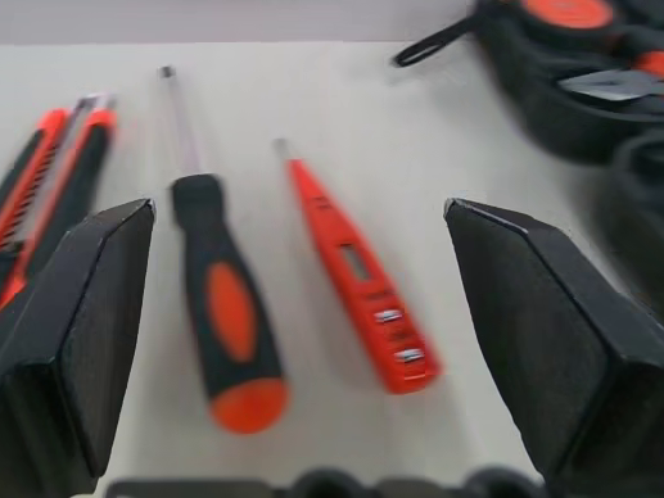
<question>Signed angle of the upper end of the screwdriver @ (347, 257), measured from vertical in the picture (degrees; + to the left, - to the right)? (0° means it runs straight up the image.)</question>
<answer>29</answer>
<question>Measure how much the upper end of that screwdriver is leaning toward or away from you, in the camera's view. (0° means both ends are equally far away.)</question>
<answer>37° away from me.</answer>
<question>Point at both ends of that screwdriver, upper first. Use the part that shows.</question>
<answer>(279, 138) and (420, 388)</answer>
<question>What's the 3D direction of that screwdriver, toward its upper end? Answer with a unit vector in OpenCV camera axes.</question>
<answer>[-0.38, -0.72, 0.58]</answer>
